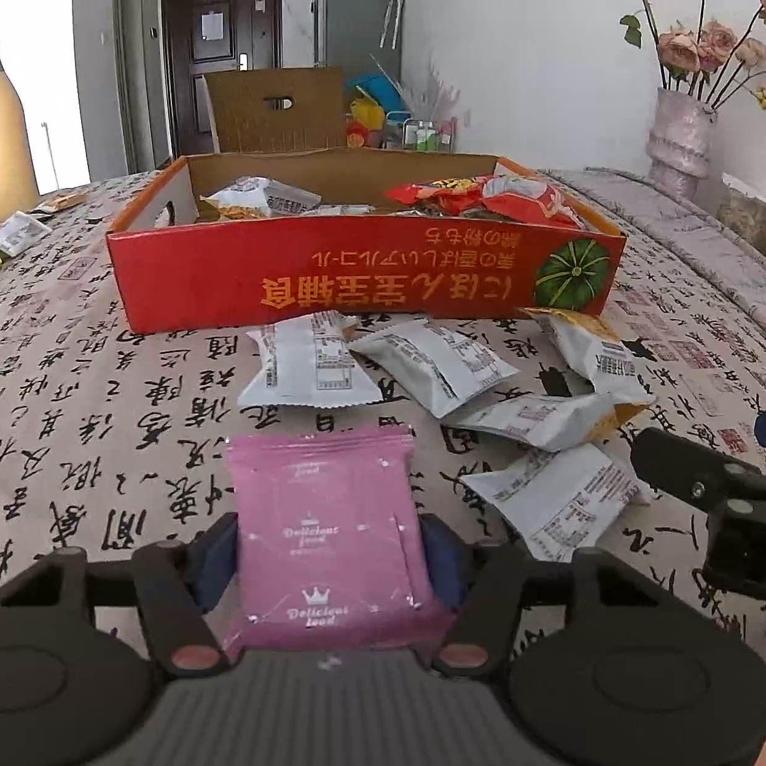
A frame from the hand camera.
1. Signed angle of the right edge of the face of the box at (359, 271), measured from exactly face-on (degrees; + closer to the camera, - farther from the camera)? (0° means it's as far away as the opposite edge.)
-9
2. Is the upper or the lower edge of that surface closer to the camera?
The upper edge
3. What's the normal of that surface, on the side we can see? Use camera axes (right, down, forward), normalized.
(0.16, 0.67, -0.72)
